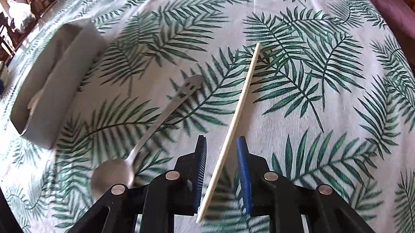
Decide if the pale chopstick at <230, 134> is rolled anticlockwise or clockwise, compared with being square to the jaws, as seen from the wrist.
clockwise
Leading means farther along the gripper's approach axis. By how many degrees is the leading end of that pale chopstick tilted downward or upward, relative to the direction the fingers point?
48 degrees upward
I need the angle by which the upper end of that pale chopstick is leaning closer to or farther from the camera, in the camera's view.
21 degrees farther from the camera
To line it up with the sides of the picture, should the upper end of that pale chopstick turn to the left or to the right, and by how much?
turn it 19 degrees to the left
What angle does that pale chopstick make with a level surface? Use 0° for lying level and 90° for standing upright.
1 degree
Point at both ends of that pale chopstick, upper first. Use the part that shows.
<259, 43> and <197, 222>
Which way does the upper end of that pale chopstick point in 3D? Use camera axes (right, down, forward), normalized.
[0.36, -0.88, 0.31]
